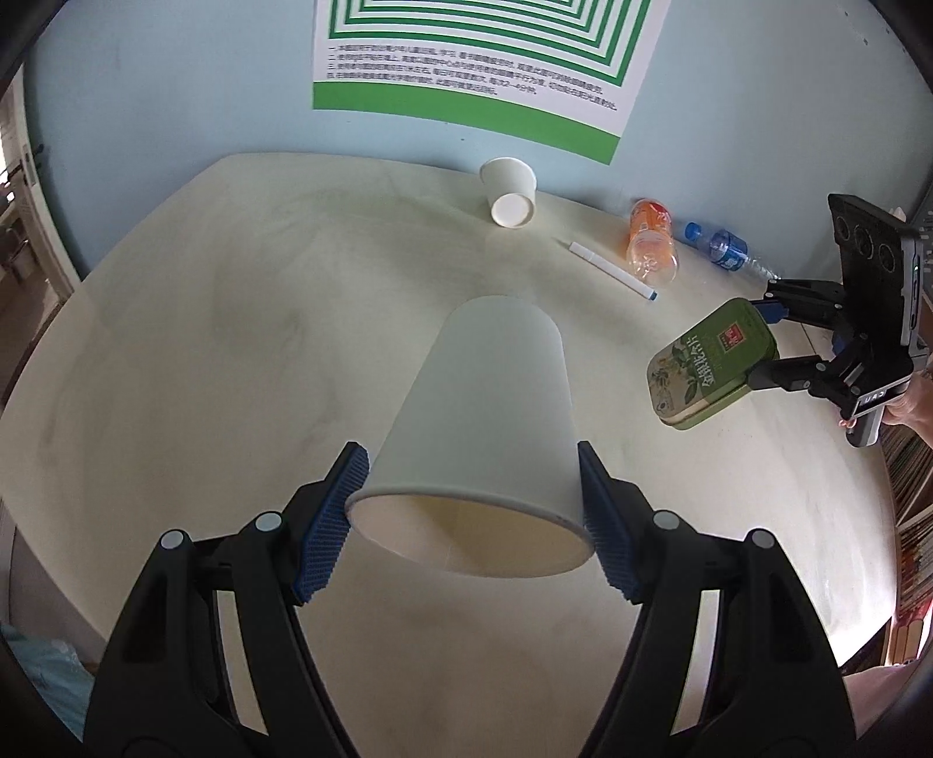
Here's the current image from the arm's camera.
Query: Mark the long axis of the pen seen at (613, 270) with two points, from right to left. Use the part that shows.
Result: (656, 298) and (570, 245)
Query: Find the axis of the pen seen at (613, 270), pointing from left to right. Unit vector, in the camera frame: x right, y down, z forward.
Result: [0.81, 0.55, -0.21]
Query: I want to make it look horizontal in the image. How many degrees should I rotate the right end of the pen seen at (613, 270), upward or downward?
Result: turn it up by 32 degrees
